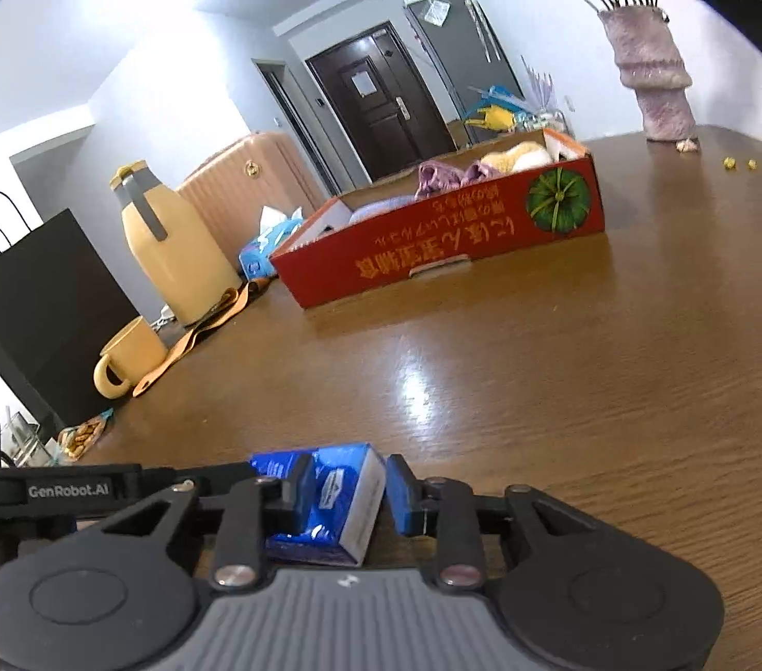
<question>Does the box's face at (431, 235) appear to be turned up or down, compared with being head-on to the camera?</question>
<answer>Down</answer>
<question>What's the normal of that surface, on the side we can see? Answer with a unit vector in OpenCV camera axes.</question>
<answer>(-0.20, 0.64, -0.74)</answer>
